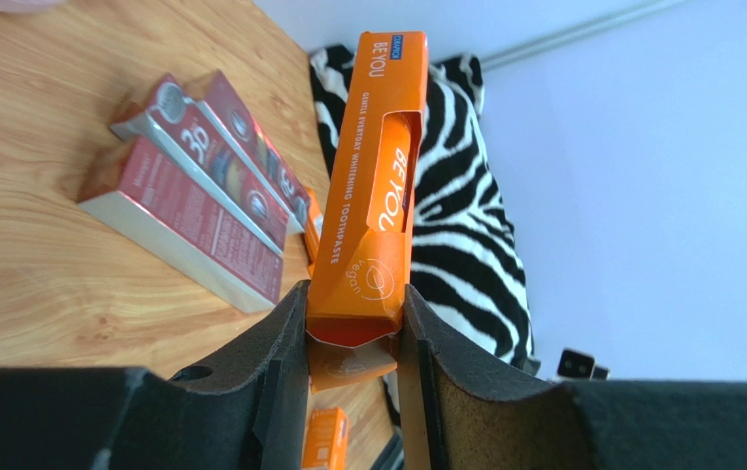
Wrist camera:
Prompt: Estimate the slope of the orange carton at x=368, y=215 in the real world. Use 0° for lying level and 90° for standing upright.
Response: 7 degrees.

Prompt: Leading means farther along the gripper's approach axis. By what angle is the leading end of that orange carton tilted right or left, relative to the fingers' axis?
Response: Right by 6 degrees.

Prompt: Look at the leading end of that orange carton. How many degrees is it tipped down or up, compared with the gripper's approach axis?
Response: Up by 9 degrees.

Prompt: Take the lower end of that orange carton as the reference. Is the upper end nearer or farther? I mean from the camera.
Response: Farther.

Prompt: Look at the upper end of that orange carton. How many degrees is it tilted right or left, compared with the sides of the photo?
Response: Right by 7 degrees.

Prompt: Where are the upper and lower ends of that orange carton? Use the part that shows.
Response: x=392, y=28 and x=346, y=394

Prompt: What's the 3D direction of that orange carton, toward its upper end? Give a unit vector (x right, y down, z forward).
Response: x=0.10, y=-0.85, z=0.52

